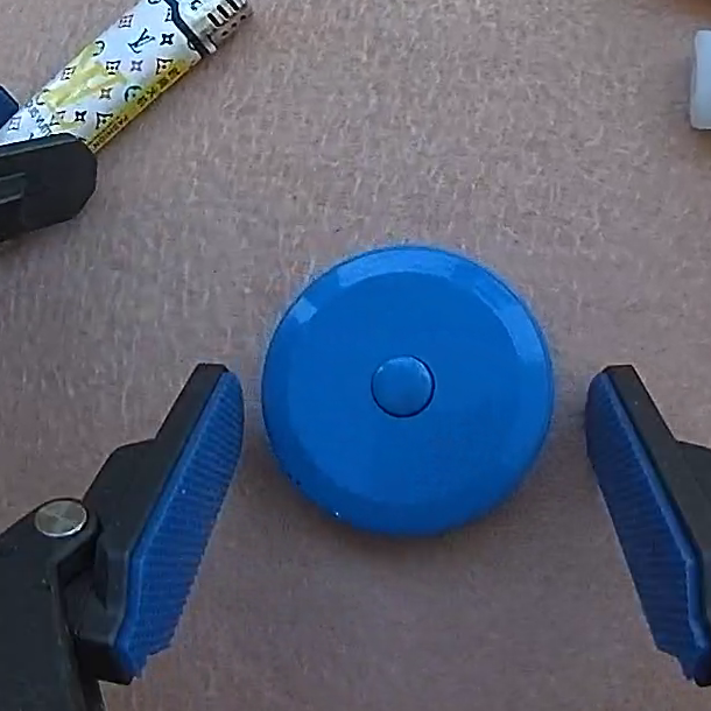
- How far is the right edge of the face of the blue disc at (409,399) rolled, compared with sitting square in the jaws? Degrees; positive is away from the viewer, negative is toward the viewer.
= -5
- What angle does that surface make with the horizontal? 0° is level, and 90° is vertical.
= 7 degrees
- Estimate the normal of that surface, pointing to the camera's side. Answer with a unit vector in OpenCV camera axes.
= x=-0.16, y=-0.02, z=-0.99
